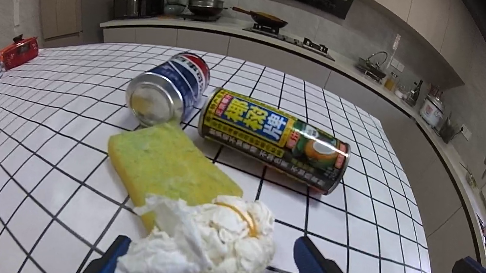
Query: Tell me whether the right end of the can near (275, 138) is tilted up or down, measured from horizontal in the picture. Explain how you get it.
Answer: Ends: right (343, 176); left (203, 106)
Result: down
